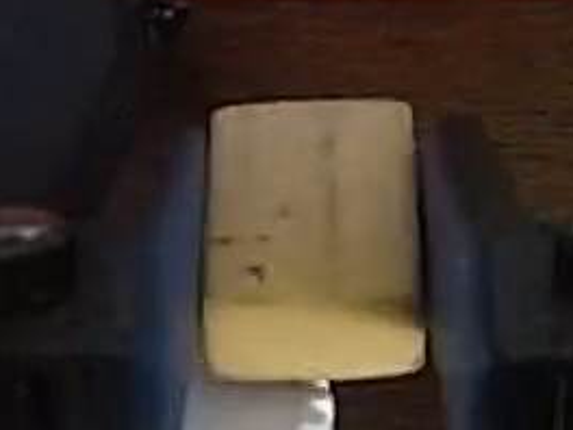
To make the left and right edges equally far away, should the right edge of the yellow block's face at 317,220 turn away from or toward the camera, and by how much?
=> Turn it 4° away from the camera.
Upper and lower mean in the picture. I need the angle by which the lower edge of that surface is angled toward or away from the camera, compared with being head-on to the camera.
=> 46° toward.
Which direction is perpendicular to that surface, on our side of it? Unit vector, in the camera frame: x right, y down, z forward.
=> [-0.06, -0.72, -0.69]
